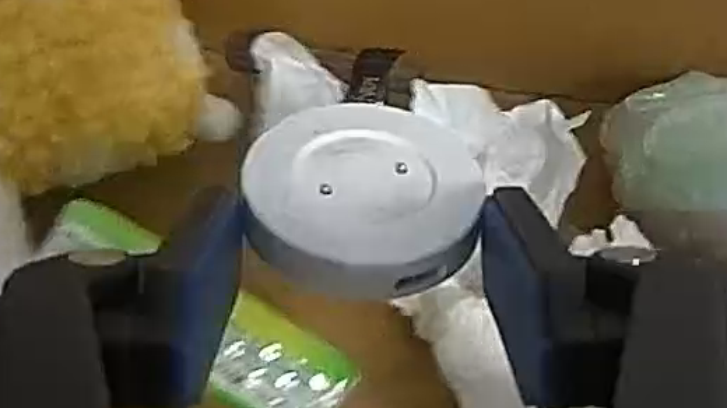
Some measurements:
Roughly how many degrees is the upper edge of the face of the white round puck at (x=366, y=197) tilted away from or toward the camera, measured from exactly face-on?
away by 40°
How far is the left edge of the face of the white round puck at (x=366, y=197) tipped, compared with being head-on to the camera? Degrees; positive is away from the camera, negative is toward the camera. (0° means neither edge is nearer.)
-1
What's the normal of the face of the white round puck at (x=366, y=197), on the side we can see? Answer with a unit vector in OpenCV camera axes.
x=0.01, y=-0.64, z=-0.76
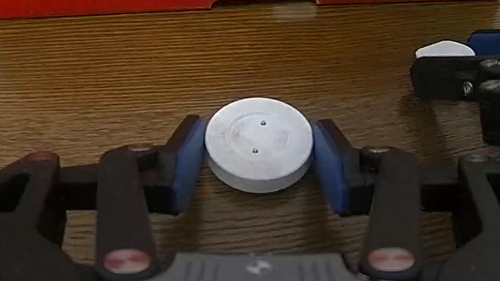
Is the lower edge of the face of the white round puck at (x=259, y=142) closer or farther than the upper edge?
closer
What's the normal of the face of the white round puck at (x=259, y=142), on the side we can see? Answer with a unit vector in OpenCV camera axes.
x=0.01, y=-0.53, z=-0.85
